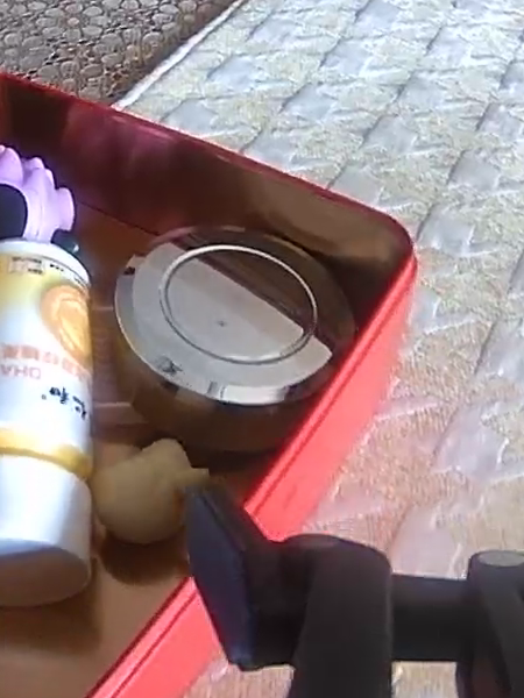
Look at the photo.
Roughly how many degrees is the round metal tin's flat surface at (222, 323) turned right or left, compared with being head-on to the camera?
14° right
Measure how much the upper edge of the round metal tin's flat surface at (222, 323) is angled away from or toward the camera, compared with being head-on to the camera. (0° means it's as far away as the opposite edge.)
41° away
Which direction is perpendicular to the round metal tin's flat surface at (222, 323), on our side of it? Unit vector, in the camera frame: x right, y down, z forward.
x=0.22, y=-0.63, z=-0.75
